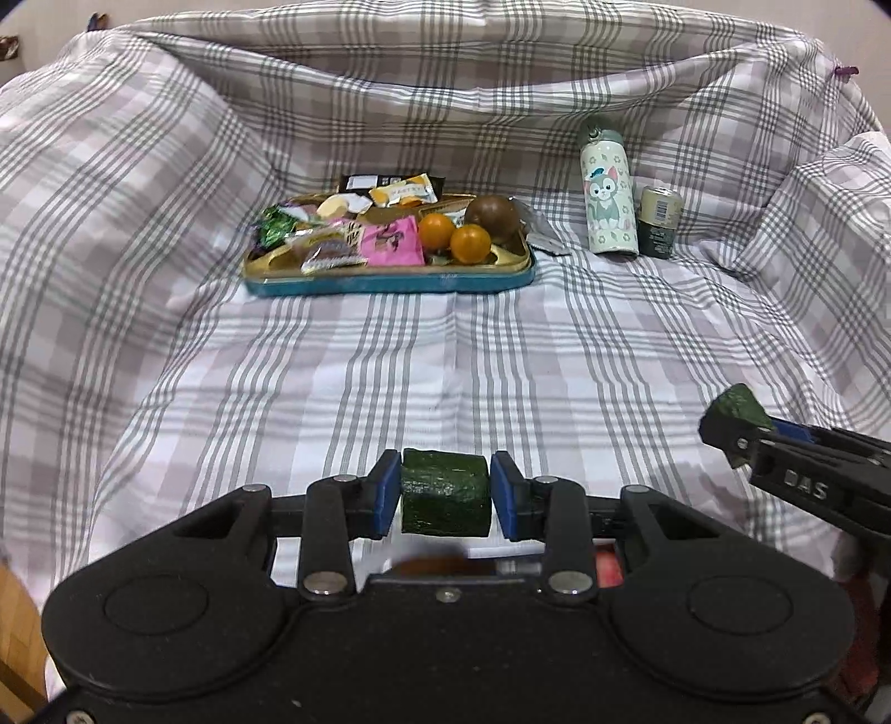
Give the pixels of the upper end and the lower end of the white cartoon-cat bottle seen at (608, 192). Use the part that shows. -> (597, 130) and (615, 255)
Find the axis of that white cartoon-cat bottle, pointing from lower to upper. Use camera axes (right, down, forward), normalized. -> (-0.03, -1.00, 0.00)
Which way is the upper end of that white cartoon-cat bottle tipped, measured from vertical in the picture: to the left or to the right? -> Left
